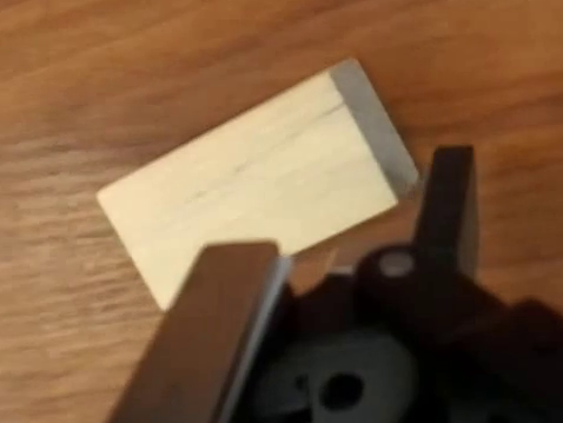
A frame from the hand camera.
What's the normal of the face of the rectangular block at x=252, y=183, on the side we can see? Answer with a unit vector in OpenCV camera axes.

[-0.48, 0.32, -0.82]

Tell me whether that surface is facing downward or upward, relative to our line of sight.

down

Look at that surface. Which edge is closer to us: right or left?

right

